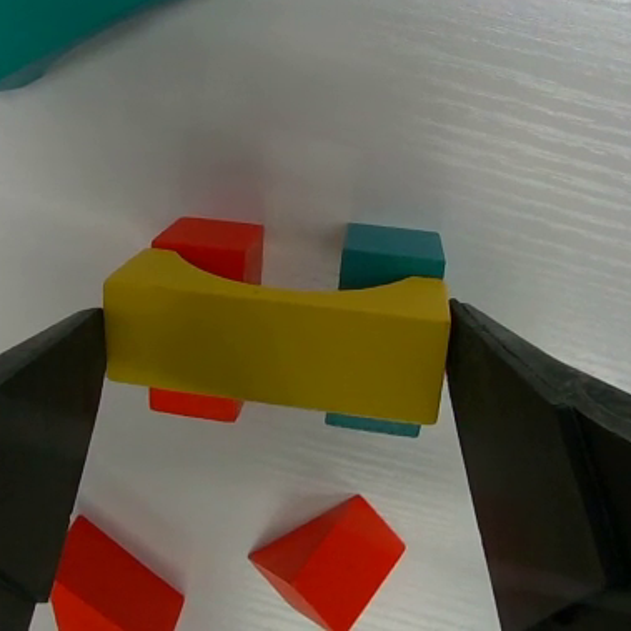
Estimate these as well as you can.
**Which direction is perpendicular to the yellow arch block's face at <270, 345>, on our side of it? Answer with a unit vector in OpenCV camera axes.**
[-0.11, 0.34, -0.93]

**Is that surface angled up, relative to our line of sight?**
no

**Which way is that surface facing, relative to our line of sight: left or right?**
left

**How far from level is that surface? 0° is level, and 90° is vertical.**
4°

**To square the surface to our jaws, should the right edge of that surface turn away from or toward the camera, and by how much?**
turn it 8° away from the camera

